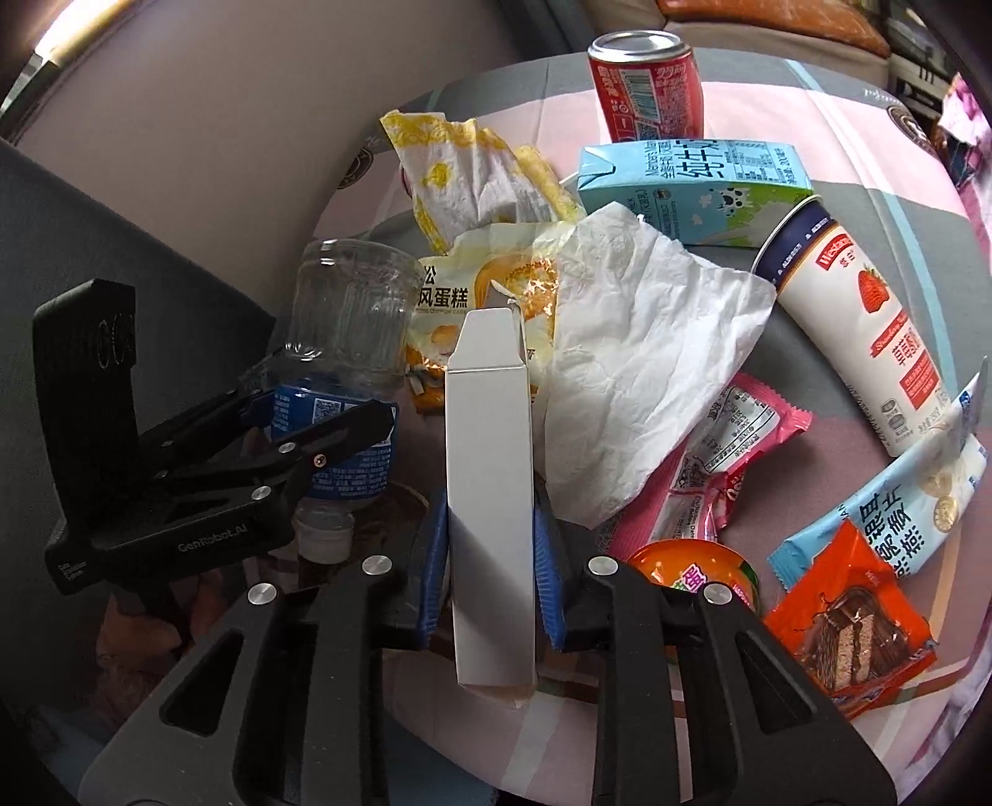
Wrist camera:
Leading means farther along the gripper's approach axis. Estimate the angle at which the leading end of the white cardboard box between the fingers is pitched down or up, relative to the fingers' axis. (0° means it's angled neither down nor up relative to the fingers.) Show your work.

Ends: upper (485, 302); lower (495, 688)
Axis, lower to upper (right, down, forward): x=-0.03, y=-0.99, z=0.15
Fingers: x=-0.02, y=-0.26, z=0.96
Result: 66 degrees up.

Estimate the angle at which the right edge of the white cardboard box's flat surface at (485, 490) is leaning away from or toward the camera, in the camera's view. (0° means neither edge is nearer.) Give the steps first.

Normal (right, down, forward): x=-0.08, y=-0.14, z=-0.99
Result: 6 degrees toward.

